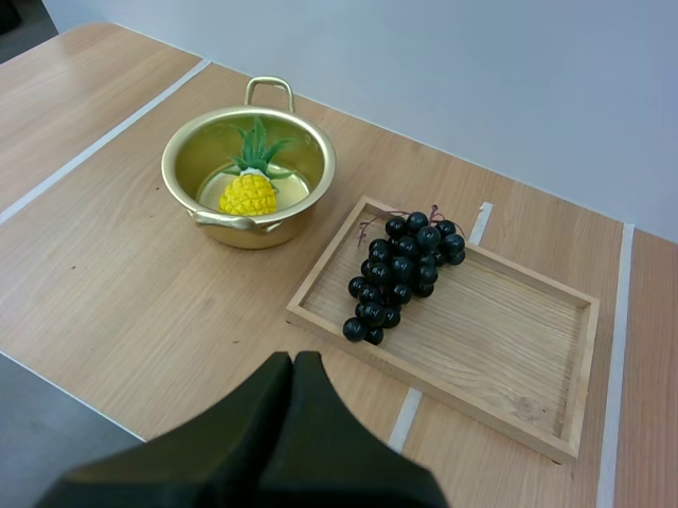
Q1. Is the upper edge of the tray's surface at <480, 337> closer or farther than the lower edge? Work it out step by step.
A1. Normal (right, down, forward): [0.08, -0.56, -0.82]
Result: farther

